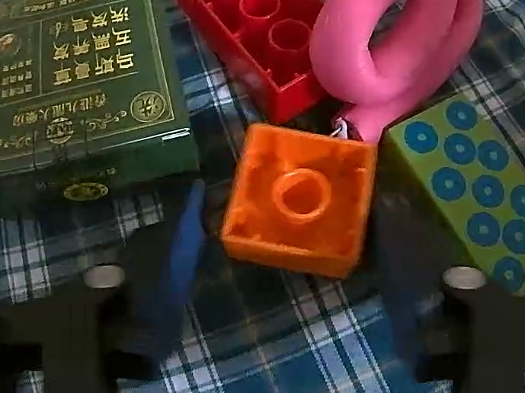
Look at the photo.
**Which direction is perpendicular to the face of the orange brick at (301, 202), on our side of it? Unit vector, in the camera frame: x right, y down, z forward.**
(-0.04, -0.33, -0.94)

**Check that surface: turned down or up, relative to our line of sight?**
Up

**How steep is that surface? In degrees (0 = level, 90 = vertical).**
2 degrees

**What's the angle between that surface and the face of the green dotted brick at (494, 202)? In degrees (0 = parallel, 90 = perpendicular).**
1 degree

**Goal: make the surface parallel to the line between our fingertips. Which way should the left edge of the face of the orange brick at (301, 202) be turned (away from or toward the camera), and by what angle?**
Turn it 1 degree toward the camera

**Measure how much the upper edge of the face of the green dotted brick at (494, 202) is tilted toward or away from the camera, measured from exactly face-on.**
22 degrees away from the camera

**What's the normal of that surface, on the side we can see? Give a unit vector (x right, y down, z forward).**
(-0.03, -0.35, -0.94)

